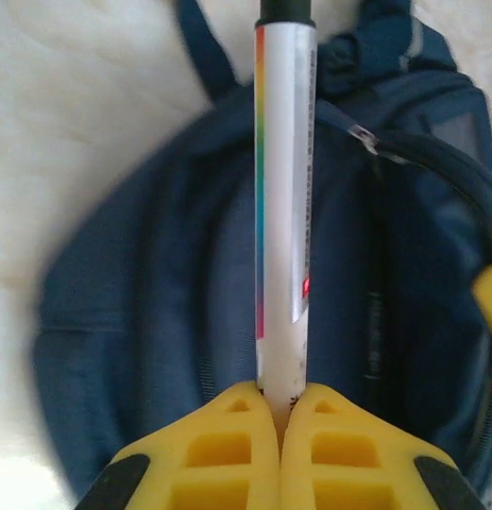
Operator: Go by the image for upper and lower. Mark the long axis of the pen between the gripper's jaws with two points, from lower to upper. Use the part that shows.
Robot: x=280, y=437 and x=286, y=0
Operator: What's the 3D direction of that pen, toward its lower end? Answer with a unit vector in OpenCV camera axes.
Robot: x=0.01, y=0.97, z=0.24
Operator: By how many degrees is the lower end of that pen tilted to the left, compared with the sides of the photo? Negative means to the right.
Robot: 1
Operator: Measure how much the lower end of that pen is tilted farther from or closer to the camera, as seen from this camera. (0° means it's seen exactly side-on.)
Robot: Farther by 13 degrees
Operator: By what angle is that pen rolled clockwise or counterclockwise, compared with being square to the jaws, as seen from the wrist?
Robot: 0 degrees
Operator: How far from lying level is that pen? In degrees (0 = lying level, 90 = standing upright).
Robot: 7 degrees
